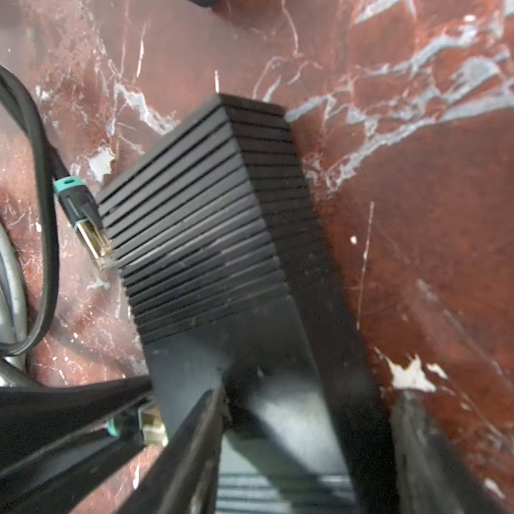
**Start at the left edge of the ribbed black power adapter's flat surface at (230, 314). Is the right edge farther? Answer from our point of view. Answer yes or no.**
No

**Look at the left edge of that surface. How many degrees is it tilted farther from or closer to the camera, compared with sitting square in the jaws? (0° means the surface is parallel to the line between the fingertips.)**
Farther by 31 deg

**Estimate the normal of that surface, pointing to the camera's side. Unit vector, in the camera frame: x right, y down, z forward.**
[-0.62, 0.19, -0.76]

